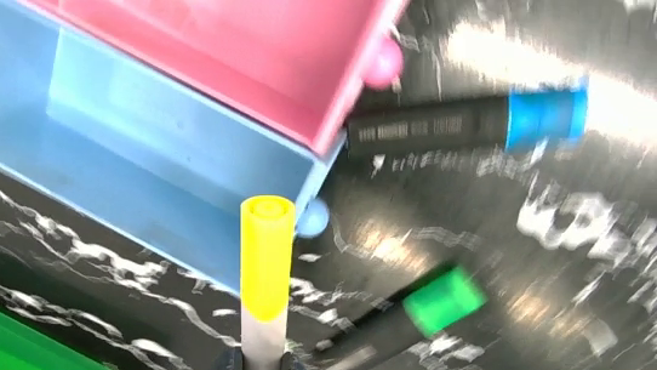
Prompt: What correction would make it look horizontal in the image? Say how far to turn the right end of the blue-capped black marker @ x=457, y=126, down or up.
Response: Turn it down by 6 degrees

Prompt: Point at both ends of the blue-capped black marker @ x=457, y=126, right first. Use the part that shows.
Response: x=586, y=112 and x=347, y=138

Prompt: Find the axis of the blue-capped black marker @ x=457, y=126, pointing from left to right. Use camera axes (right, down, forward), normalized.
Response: (0.98, -0.07, -0.19)

